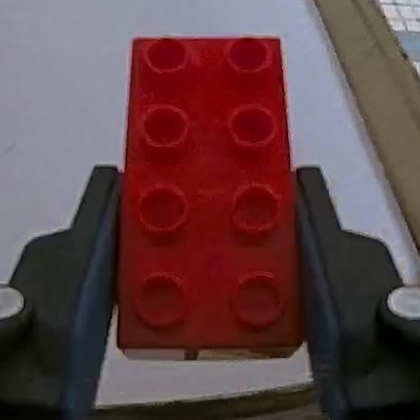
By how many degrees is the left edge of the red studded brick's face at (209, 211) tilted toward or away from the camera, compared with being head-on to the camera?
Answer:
toward by 1 deg
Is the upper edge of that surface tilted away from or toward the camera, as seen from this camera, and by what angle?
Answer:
away by 17 deg
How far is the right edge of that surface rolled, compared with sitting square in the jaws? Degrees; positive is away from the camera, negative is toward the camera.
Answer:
-1
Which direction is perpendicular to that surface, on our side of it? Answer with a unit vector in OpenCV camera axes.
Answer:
(0.01, -0.30, -0.95)
